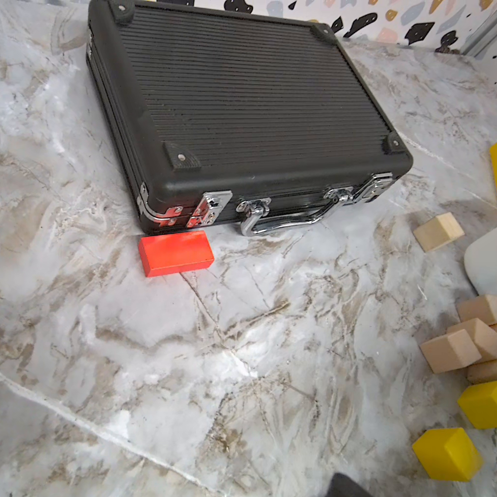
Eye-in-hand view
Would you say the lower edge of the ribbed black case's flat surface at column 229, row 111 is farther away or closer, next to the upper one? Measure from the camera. closer
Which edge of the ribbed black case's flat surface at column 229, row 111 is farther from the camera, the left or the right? right
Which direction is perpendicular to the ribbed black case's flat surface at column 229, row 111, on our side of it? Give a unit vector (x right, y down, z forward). x=0.48, y=-0.49, z=-0.73
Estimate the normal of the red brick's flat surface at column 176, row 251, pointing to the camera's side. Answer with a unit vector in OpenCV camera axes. x=0.48, y=-0.44, z=-0.76
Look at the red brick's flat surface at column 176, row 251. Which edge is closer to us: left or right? left
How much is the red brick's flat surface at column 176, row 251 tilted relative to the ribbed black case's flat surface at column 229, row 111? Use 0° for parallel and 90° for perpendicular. 4°
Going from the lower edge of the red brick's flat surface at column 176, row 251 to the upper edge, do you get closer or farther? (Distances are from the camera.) farther
